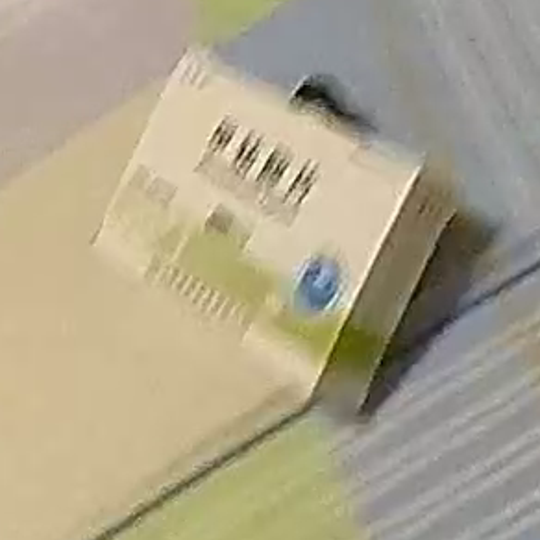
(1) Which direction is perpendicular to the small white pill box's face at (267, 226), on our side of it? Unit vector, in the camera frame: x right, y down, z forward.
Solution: [-0.63, -0.26, -0.73]
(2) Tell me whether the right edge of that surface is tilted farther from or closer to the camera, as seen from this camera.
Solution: Closer
